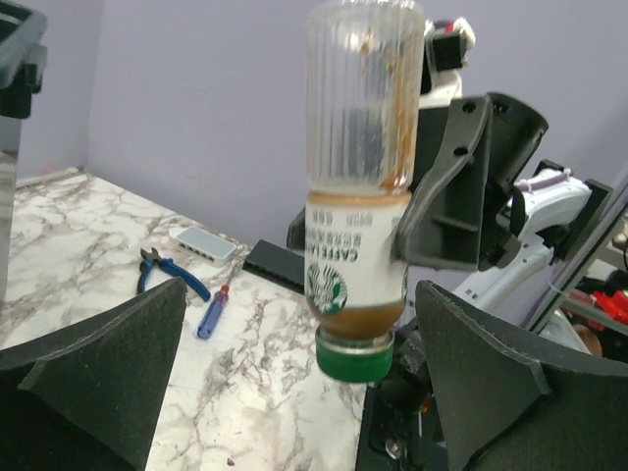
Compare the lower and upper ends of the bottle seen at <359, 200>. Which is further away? lower
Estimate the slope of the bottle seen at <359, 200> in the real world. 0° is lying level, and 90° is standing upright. 68 deg
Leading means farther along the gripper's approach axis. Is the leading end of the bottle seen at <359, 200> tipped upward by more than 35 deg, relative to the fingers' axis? yep
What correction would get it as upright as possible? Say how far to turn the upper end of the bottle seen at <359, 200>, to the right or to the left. turn it right by 20 deg
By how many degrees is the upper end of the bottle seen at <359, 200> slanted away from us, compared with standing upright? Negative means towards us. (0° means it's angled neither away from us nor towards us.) 9
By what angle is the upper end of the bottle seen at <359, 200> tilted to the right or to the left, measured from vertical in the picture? right by 4 deg
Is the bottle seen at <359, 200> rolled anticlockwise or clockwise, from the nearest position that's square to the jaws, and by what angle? clockwise by 3 deg
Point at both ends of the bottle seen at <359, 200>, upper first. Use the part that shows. <372, 0> and <346, 381>
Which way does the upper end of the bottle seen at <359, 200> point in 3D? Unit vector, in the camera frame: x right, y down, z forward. (0.04, -0.98, -0.22)
